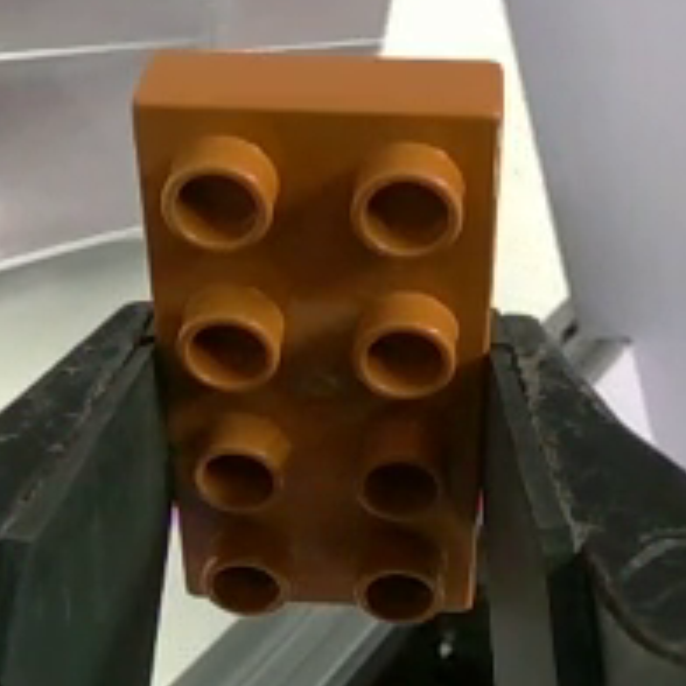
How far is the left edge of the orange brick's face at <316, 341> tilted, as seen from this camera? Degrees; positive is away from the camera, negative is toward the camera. 5
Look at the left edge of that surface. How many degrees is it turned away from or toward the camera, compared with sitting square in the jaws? 2 deg away
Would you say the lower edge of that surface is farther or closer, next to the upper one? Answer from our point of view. Farther
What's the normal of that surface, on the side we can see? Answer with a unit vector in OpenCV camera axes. [-0.06, 0.62, -0.78]
